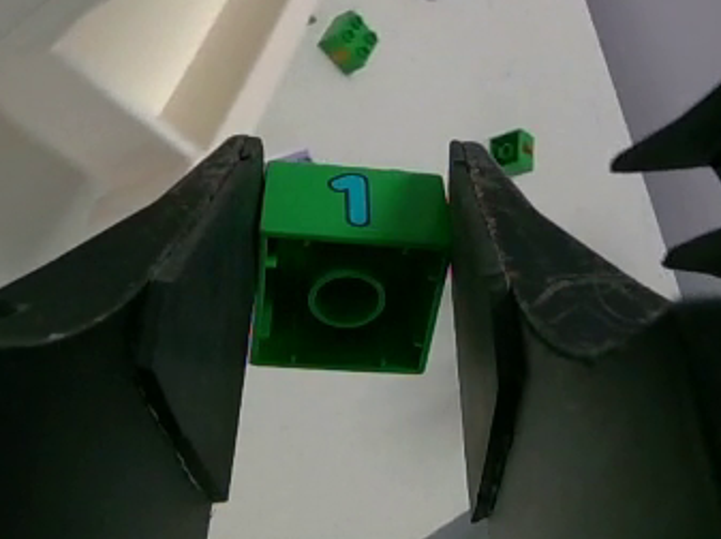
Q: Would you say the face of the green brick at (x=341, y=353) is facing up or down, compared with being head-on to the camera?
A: Down
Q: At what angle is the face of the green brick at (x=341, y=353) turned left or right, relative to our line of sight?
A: 4 degrees left
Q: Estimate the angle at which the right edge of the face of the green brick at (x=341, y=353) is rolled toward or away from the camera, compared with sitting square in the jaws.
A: 0 degrees
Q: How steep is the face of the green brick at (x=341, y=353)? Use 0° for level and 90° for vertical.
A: 66 degrees
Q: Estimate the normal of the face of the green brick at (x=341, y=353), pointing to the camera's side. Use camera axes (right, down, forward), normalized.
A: (-0.03, 0.66, -0.75)
